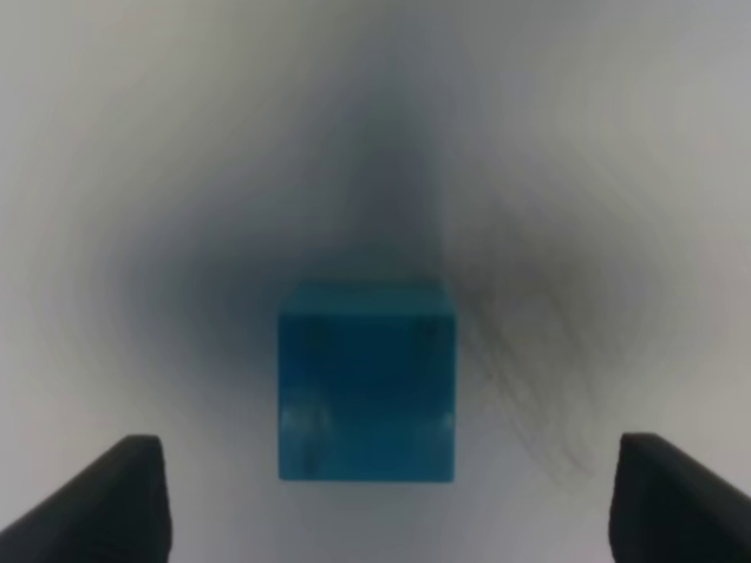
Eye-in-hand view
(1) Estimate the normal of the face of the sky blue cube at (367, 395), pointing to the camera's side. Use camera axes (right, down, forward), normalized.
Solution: (-0.02, 0.14, -0.99)
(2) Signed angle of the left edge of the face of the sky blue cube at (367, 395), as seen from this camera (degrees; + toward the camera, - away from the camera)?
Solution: -2
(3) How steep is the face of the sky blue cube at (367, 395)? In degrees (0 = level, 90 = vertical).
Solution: 2°
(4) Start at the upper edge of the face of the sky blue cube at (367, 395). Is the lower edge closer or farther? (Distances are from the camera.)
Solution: farther
